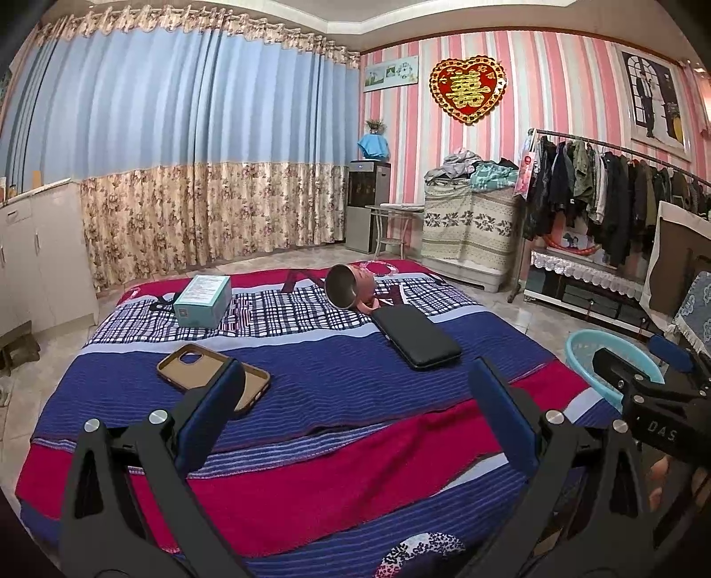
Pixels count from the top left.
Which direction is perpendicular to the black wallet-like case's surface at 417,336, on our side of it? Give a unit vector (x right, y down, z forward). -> x=0.01, y=-0.91, z=-0.42
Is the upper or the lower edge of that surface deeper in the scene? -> the upper edge
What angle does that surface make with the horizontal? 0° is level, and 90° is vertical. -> 2°
